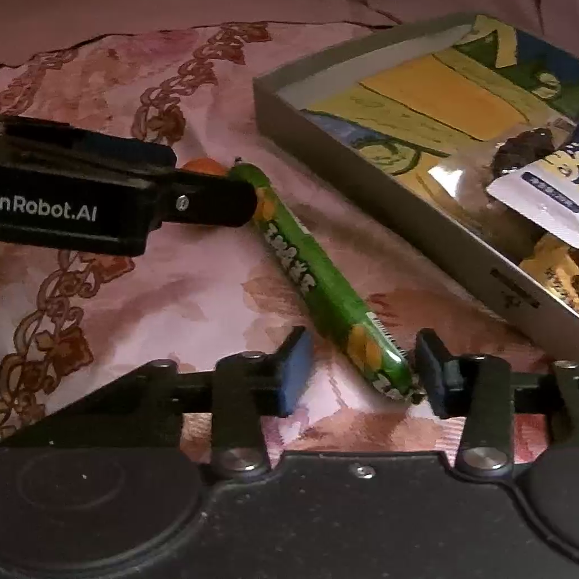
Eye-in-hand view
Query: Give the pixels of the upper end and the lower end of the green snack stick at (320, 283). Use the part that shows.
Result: (237, 161) and (407, 401)
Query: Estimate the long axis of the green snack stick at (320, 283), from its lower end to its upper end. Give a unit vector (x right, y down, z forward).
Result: (-0.50, -0.76, 0.43)
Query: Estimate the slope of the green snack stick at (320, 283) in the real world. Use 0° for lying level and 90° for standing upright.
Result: 1°.
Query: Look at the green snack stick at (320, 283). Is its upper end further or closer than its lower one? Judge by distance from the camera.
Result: Further.
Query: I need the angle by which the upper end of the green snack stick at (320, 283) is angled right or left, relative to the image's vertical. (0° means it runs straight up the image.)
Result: Left by 35°.
